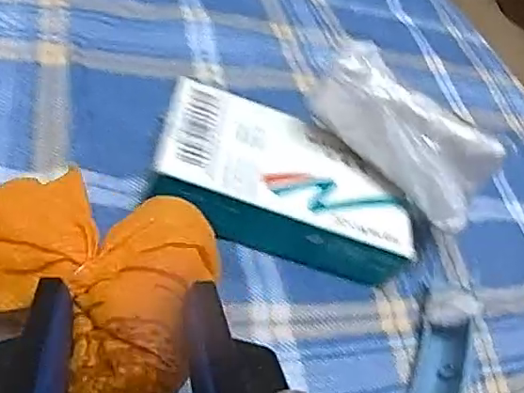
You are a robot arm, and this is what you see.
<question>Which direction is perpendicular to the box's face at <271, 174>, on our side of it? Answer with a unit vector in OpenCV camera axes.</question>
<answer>x=0.38, y=-0.61, z=-0.69</answer>
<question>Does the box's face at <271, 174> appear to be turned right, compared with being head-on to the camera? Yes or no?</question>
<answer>yes</answer>
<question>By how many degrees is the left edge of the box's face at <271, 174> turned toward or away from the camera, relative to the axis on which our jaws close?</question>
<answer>toward by 12°</answer>
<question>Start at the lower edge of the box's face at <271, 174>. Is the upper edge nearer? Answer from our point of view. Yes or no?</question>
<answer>no</answer>
